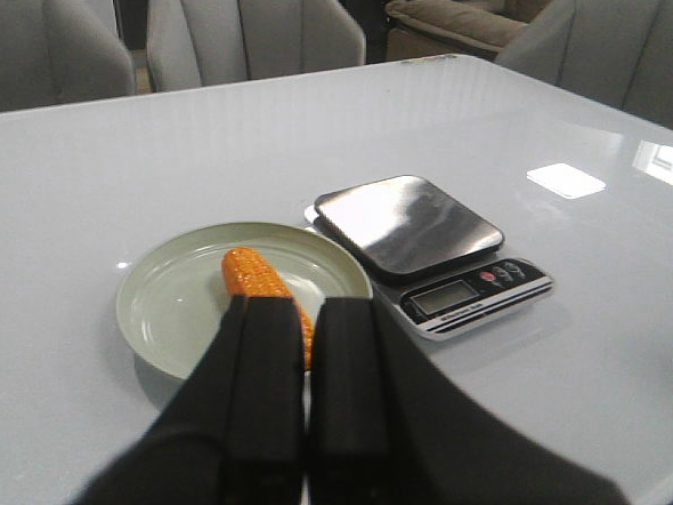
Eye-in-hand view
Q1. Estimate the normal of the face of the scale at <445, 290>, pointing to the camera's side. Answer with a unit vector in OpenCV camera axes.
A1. x=0.12, y=-0.75, z=-0.65

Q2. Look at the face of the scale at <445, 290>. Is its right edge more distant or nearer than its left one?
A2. More distant

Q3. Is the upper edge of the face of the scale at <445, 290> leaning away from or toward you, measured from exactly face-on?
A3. Away from me

